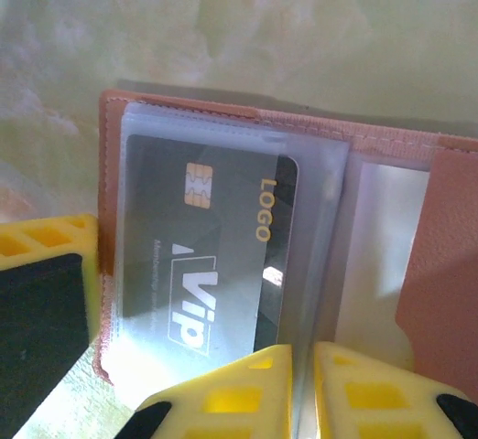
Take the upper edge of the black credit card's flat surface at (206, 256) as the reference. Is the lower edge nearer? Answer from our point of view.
no
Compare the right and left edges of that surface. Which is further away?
left
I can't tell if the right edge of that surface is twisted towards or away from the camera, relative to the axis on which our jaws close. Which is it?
towards
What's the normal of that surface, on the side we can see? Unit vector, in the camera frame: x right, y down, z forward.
[-0.56, 0.15, -0.82]
